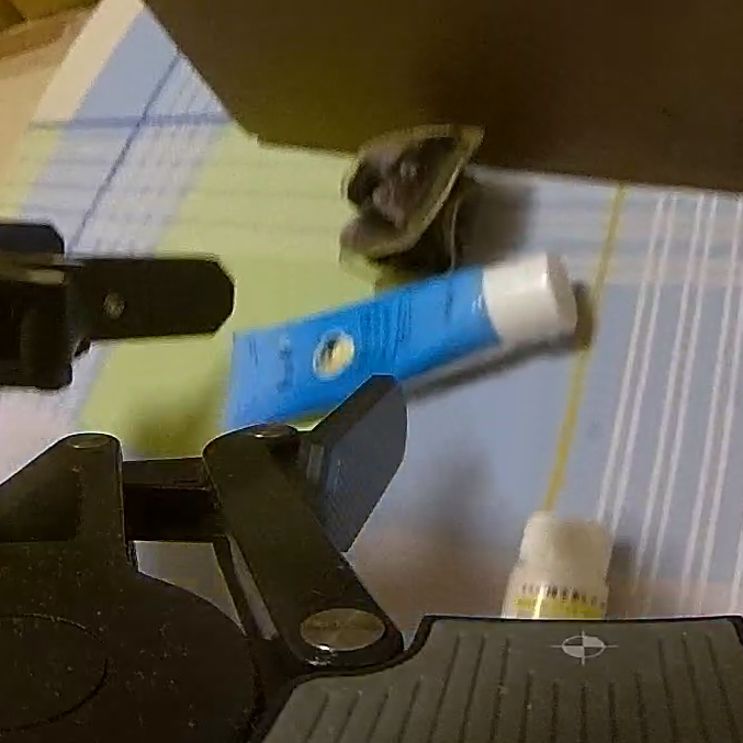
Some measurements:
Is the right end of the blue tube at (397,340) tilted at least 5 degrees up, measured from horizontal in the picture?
yes
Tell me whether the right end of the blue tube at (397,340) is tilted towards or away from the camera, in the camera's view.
towards the camera
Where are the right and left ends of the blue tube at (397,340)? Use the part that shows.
(582,290) and (211,387)
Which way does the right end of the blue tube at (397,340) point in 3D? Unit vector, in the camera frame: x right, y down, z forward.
(0.80, -0.20, -0.57)
